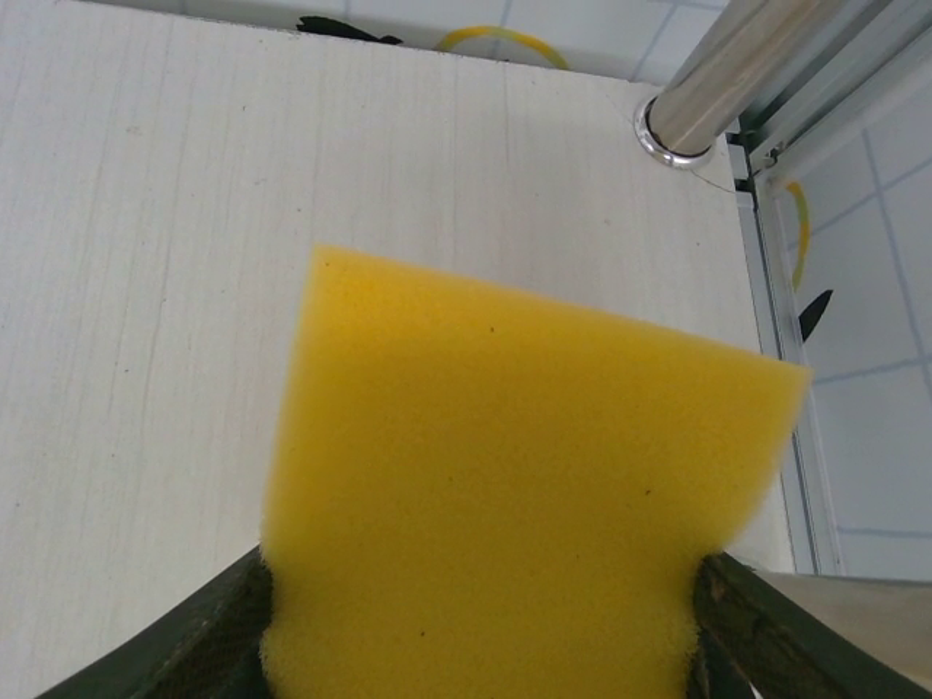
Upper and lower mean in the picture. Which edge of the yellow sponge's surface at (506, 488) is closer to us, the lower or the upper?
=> Upper
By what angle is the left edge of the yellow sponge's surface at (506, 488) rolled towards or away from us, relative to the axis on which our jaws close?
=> 7 degrees towards
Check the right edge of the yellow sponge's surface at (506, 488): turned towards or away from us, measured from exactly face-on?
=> Away
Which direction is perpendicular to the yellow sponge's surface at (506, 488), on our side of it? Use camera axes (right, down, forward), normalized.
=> x=0.09, y=0.10, z=-0.99
